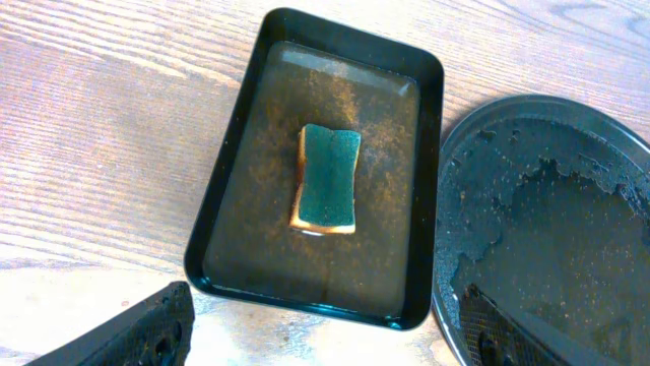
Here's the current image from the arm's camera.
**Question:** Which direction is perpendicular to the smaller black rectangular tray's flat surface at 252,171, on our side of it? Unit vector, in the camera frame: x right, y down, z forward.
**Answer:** x=0.19, y=-0.33, z=-0.92

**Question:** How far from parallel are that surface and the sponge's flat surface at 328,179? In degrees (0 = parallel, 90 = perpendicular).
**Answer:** 1 deg

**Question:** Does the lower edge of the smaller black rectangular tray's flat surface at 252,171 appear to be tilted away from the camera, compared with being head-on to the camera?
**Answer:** No

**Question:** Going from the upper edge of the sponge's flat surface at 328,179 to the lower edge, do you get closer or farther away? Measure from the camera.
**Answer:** Closer

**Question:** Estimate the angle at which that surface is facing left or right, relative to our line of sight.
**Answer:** 11 deg right

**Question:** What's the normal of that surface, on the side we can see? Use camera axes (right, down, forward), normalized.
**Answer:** x=0.17, y=-0.33, z=-0.93

